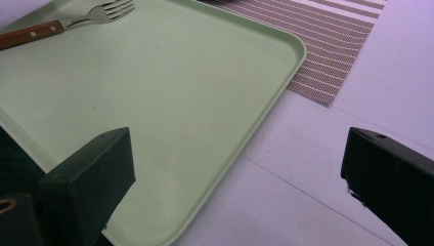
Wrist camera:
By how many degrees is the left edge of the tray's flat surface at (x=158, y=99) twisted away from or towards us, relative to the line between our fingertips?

5 degrees away from us

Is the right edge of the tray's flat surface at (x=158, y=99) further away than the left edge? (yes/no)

No

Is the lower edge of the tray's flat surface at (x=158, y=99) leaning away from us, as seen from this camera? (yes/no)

No

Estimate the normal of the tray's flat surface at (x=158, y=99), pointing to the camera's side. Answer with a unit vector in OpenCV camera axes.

[-0.08, -0.52, -0.85]

